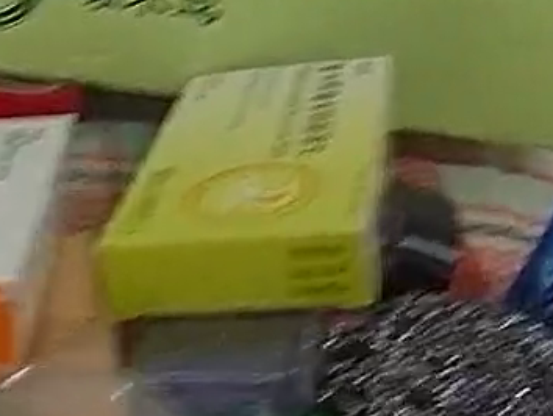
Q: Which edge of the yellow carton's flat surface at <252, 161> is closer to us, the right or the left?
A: The right edge
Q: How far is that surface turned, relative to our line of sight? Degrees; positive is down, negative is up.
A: -65
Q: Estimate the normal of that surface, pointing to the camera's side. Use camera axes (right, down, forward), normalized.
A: (-0.13, -0.88, -0.45)
